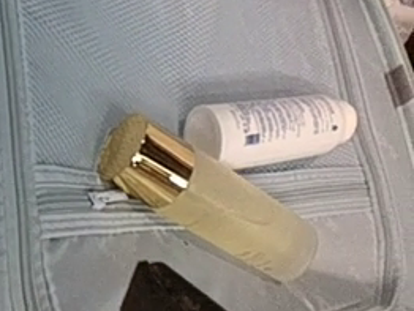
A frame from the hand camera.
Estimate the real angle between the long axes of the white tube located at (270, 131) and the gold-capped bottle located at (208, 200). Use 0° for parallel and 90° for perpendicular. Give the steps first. Ends: right (358, 123); left (184, 136)
Axis, left to right (right, down, forward): [0.81, -0.04, 0.59]
Other ends: right (309, 265); left (108, 136)
Other axis, left to right: [0.68, 0.46, 0.57]
Result: 30 degrees.
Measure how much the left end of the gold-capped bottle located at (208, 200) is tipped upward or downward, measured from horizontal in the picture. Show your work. Ends: left (108, 136); right (309, 265)
Result: 33 degrees upward.
